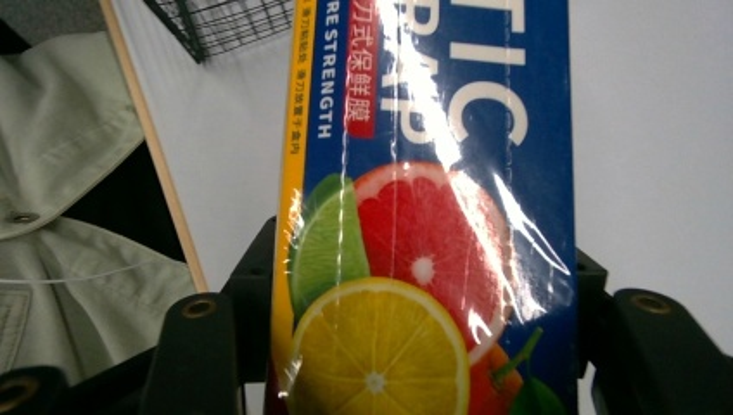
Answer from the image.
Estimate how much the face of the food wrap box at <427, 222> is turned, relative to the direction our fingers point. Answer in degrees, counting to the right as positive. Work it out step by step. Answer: Normal (right, down, forward): (-0.01, -0.13, -0.99)
Fingers: (-0.01, -0.29, 0.96)
Result: -1
